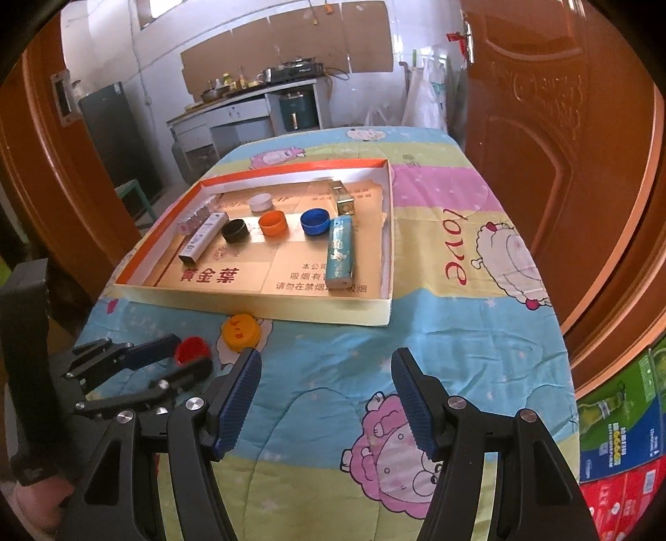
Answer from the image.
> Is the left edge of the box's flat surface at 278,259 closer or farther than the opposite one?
Farther.
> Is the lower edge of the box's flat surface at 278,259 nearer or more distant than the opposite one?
Nearer.
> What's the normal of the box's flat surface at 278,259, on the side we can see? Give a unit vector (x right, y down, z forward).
[-0.14, -0.67, -0.73]
